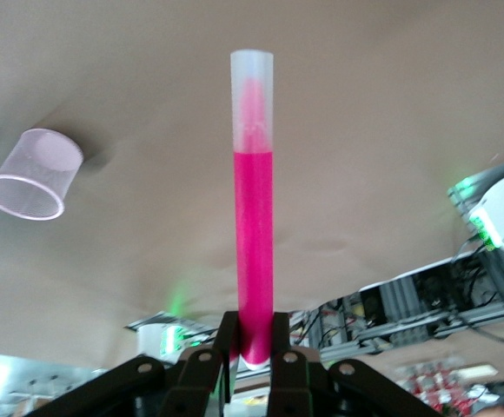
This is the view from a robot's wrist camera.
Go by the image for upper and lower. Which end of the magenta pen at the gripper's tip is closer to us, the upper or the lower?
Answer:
The upper end
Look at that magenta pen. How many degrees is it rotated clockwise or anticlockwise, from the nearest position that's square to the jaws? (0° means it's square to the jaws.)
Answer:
0°
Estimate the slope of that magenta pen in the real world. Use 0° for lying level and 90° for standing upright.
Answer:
35°
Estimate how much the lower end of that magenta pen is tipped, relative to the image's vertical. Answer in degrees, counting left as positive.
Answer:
-2
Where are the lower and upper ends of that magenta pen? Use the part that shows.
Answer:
(257, 370) and (249, 49)
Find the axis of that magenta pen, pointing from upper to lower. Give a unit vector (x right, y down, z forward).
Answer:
(0.03, 0.96, 0.28)
